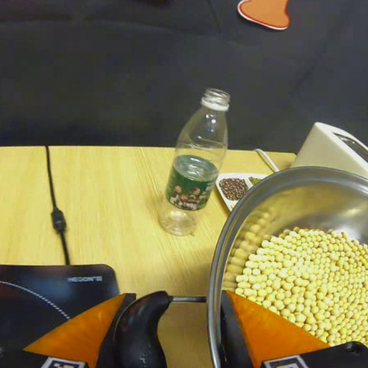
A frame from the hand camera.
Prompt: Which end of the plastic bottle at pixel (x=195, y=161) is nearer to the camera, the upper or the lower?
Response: The upper end

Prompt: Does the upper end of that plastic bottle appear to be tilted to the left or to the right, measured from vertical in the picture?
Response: To the right

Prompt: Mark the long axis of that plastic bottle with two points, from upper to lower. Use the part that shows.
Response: (x=217, y=89) and (x=172, y=233)

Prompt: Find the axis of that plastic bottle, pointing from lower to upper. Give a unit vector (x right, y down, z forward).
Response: x=0.23, y=-0.86, z=-0.46

